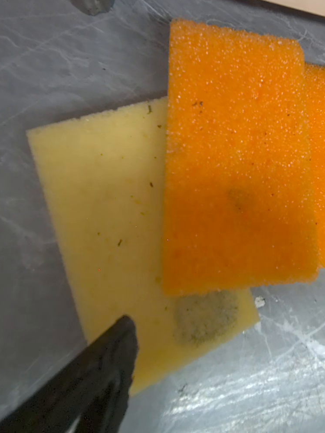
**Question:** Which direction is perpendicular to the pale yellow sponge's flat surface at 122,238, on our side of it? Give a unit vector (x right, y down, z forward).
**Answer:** x=-0.05, y=-0.06, z=-1.00

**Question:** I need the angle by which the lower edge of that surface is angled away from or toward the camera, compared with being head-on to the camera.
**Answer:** 0 degrees

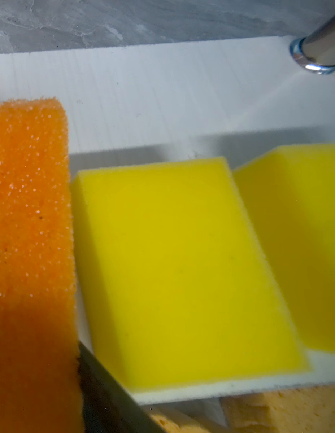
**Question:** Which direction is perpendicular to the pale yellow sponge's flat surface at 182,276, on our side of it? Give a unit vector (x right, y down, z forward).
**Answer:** x=0.58, y=-0.29, z=-0.76

